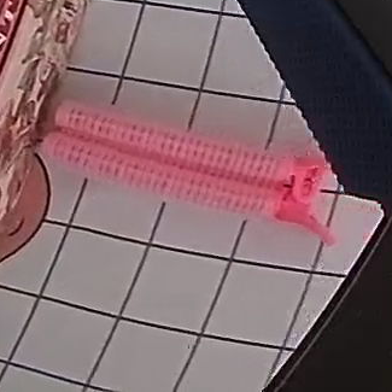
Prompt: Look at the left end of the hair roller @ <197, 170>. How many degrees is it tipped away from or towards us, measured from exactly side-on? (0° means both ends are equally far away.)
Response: 3° away

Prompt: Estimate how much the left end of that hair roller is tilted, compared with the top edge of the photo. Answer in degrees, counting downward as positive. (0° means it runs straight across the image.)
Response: -14

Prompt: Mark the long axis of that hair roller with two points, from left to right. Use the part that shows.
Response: <46, 126> and <349, 200>

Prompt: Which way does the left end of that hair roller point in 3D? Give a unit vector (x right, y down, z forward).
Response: [-0.95, -0.31, 0.04]

